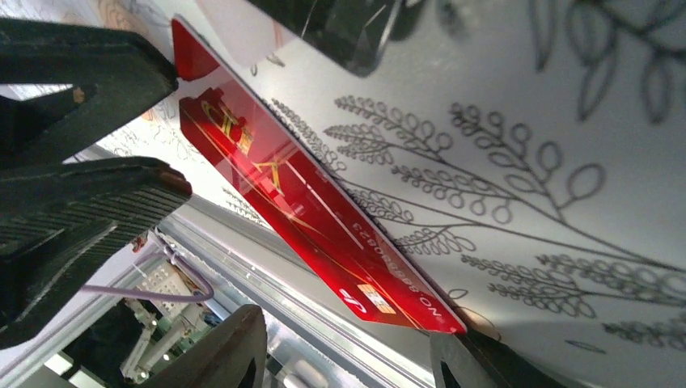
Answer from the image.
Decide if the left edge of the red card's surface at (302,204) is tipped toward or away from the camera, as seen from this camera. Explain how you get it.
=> Normal (right, down, forward): [-0.60, 0.63, -0.50]
Result: Away.
